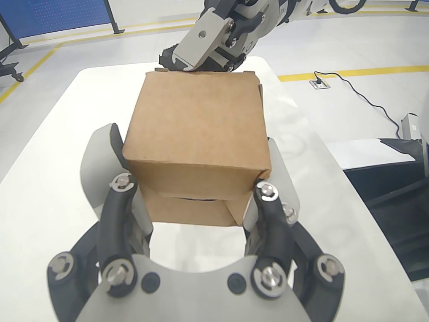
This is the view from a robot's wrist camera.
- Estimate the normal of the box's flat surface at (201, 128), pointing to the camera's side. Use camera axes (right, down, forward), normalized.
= [0.11, -0.51, -0.85]
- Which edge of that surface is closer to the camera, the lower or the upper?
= lower
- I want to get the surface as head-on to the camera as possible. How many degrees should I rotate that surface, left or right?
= turn it 4° left
